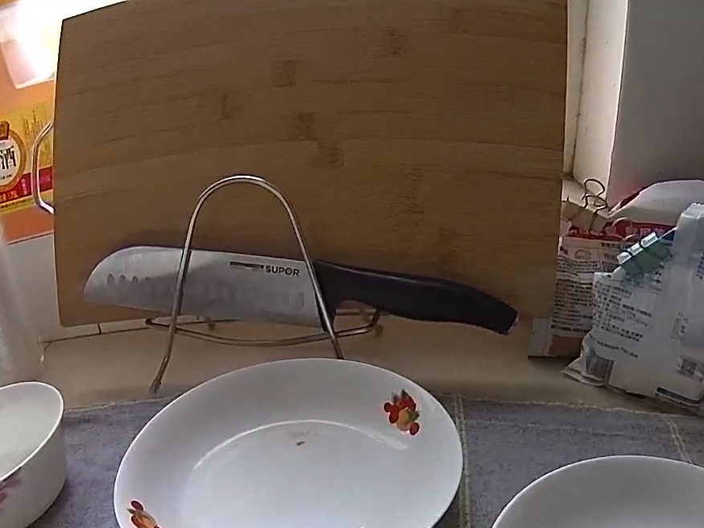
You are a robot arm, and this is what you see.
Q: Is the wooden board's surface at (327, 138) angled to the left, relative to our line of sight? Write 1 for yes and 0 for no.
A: 1
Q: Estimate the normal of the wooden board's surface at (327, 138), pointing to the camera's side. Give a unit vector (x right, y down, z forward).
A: (-0.10, 0.05, -0.99)
